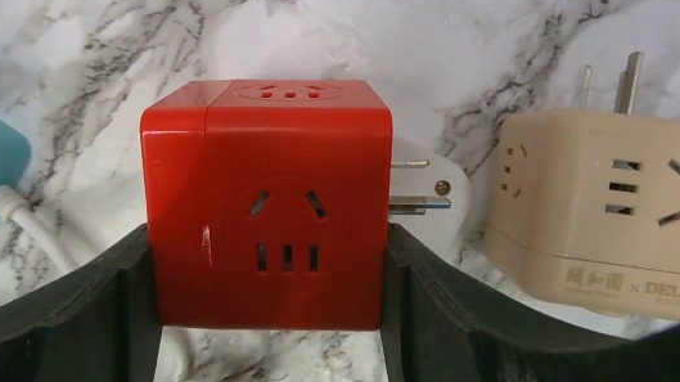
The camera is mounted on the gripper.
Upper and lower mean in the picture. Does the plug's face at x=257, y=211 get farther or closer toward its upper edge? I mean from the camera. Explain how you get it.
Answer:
Normal (right, down, forward): x=0.05, y=0.35, z=-0.94
Result: Closer
